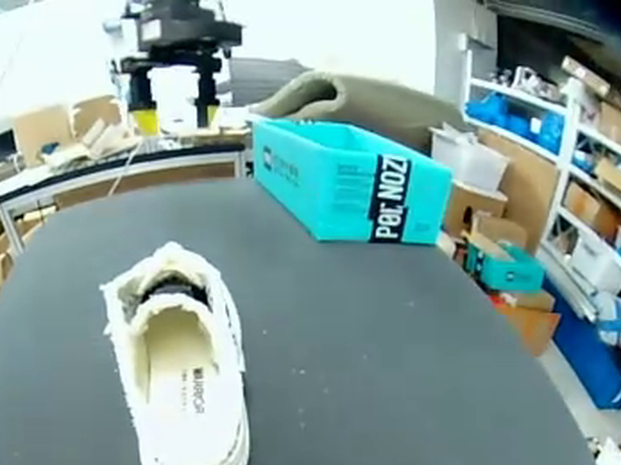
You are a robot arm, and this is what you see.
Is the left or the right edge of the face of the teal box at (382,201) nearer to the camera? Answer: left
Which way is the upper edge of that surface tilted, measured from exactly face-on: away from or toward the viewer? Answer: toward
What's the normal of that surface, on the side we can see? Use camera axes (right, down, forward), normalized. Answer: [0.36, 0.41, -0.84]
